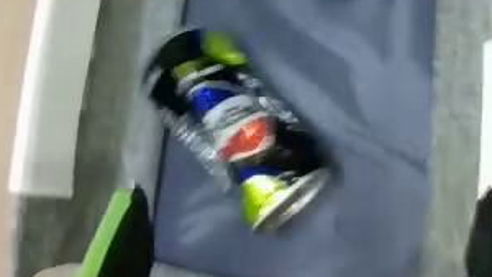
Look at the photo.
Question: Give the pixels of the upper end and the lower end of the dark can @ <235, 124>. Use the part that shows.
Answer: <165, 42> and <306, 205>

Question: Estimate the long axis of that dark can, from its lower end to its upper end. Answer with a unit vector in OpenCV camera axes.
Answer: x=-0.64, y=-0.75, z=0.15

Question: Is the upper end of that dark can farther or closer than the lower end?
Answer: farther

